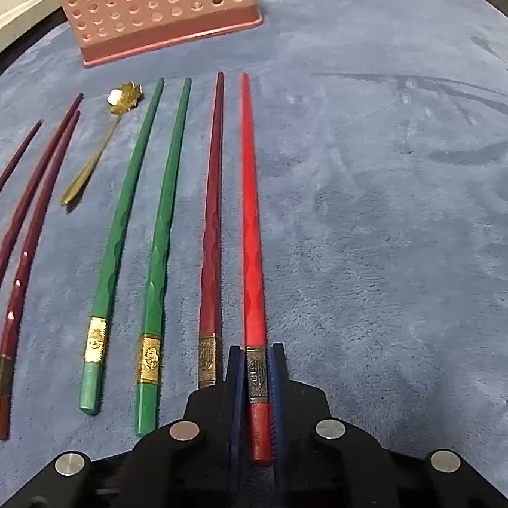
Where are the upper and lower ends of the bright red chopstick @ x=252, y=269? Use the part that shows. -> x=246, y=73 and x=260, y=464
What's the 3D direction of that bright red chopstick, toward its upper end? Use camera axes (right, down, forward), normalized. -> x=-0.03, y=-0.81, z=0.59
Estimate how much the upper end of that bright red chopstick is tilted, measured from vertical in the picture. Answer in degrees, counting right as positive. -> -2
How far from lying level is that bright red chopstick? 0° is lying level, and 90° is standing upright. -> 1°
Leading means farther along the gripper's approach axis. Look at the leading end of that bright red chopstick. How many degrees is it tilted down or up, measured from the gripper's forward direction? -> Up by 41°
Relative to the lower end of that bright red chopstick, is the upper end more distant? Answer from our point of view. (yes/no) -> Yes
